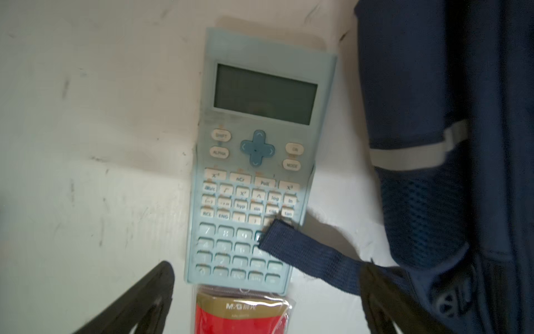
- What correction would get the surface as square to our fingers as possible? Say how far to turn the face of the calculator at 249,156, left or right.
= turn it 3 degrees left
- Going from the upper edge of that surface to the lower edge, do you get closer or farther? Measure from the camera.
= farther
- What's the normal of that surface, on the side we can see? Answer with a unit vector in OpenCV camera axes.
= [0.06, 0.26, -0.96]
